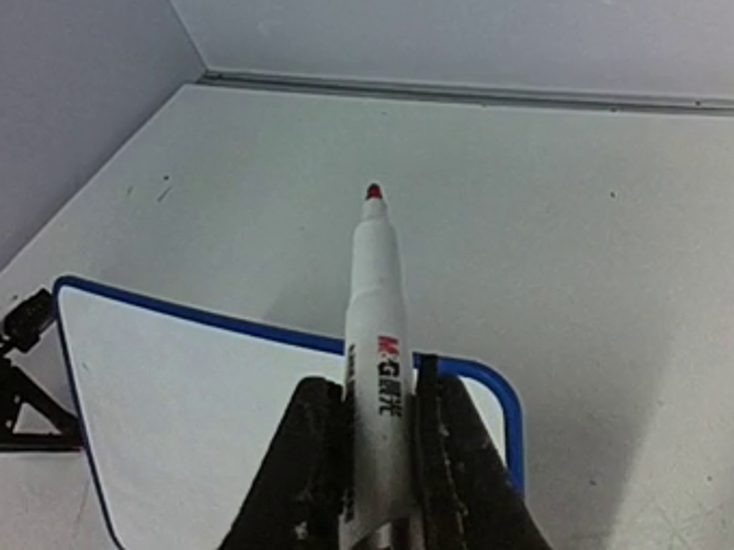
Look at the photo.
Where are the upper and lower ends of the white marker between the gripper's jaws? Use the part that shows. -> (379, 184) and (379, 549)
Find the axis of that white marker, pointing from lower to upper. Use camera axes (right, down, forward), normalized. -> [0.01, -0.62, 0.78]
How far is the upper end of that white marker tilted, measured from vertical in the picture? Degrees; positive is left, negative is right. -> 0
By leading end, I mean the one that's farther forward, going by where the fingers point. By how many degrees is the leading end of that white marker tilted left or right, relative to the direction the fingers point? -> 0°
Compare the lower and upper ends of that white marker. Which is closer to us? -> lower
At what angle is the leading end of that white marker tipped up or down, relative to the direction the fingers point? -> down by 7°
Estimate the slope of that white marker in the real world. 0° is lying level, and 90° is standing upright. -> 9°
